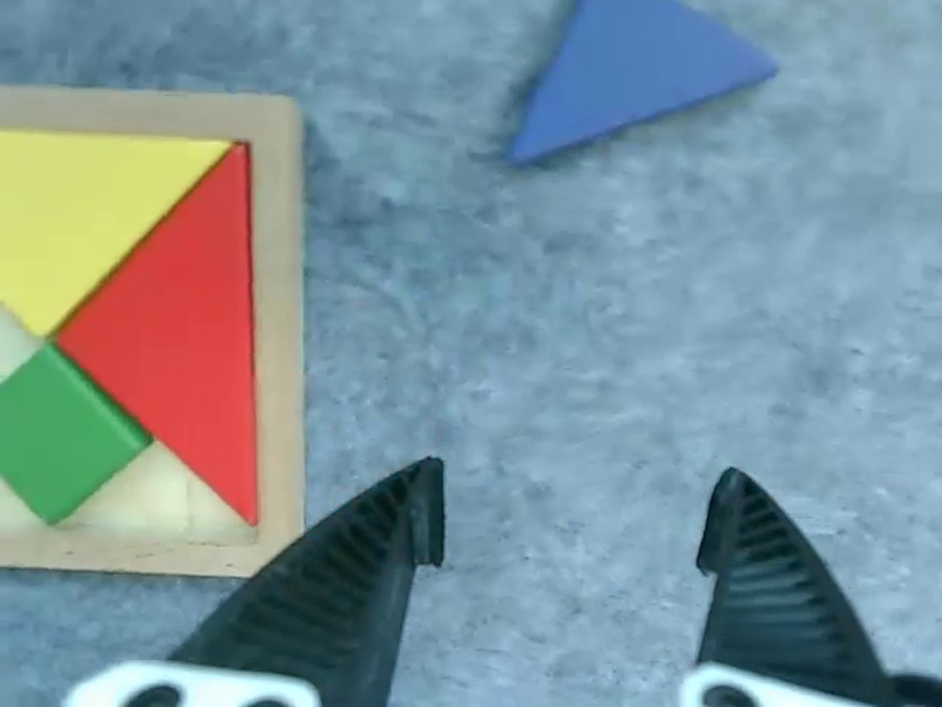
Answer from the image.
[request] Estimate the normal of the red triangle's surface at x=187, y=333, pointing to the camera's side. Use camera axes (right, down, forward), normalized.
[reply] [-0.04, 0.18, -0.98]
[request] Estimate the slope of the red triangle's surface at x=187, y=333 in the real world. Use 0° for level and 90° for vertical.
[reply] 1°
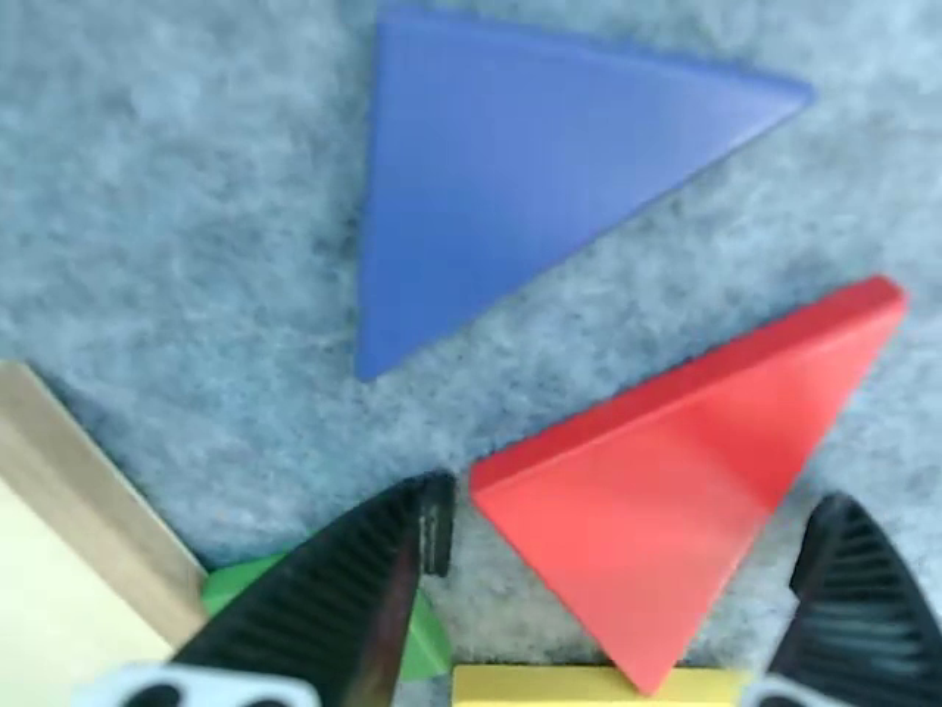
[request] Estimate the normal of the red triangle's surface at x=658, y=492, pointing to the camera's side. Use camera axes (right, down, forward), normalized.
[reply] [-0.01, 0.58, -0.81]
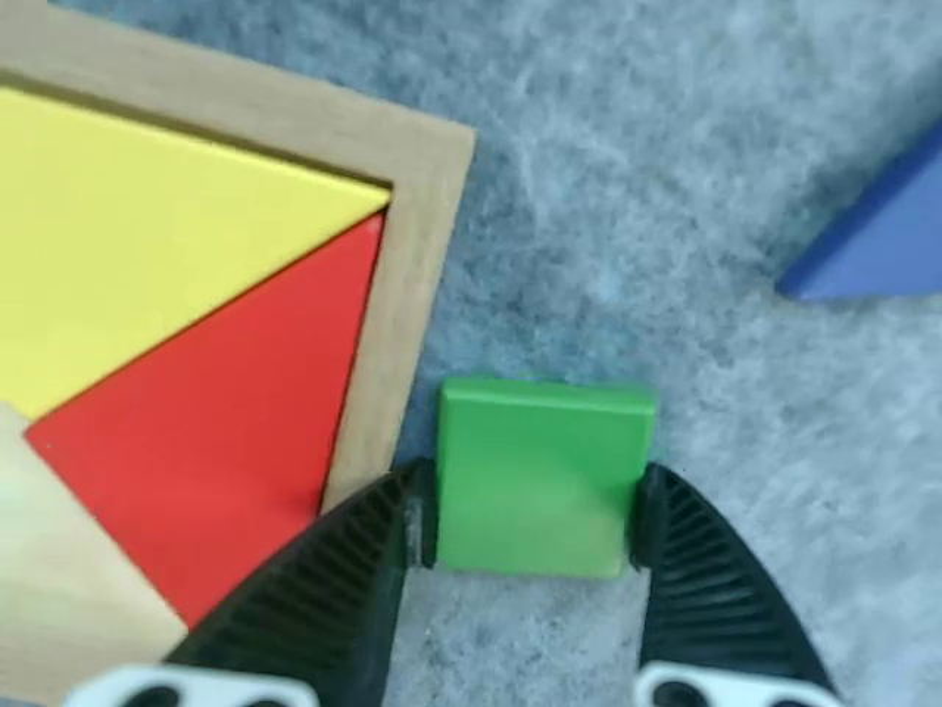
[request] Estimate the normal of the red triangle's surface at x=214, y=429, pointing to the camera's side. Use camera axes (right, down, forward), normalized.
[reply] [-0.04, 0.36, -0.93]
